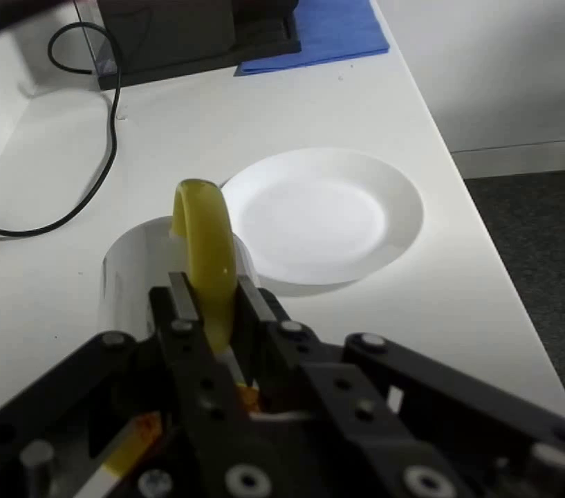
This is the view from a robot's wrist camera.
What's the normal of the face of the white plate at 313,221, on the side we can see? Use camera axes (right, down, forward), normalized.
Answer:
[-0.03, -0.68, -0.73]
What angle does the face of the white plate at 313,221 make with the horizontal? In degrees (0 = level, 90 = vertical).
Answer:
0 degrees
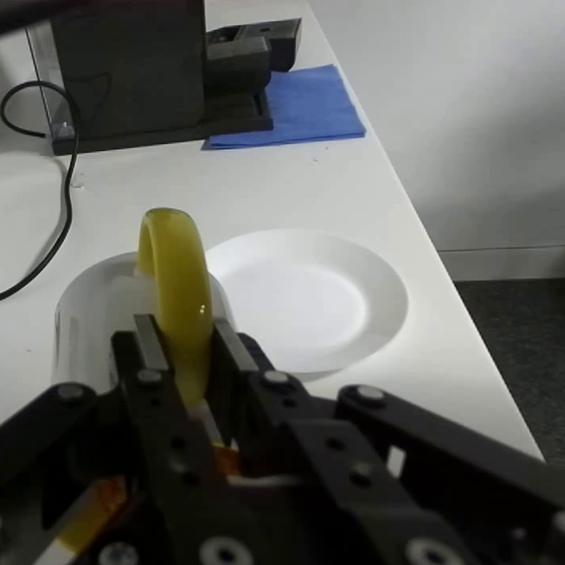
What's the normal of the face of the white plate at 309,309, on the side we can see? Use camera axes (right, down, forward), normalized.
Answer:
[0.03, -0.77, -0.64]
